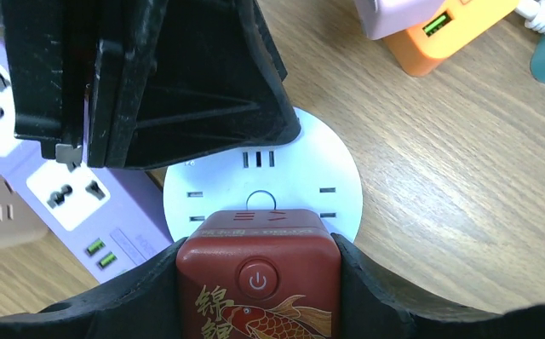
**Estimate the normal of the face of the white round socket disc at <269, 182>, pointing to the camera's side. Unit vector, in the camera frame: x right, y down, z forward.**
(-0.07, 0.10, -0.99)

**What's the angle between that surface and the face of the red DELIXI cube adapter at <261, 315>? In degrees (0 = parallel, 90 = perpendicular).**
7°.

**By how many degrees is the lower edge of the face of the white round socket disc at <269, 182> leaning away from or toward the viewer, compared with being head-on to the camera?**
Away by 8°.

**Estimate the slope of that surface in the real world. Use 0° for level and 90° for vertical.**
5°.

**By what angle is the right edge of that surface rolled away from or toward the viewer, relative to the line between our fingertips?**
Toward by 3°.

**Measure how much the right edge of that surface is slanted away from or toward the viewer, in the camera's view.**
Toward by 4°.

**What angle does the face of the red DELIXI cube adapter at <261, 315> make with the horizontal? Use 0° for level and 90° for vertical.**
9°.

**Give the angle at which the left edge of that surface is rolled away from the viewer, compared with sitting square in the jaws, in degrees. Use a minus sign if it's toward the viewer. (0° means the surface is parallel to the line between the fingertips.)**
0

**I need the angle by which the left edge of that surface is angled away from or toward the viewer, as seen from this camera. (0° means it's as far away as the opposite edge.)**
Away by 2°.

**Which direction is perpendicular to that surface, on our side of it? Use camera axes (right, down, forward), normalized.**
(-0.01, -0.02, -1.00)

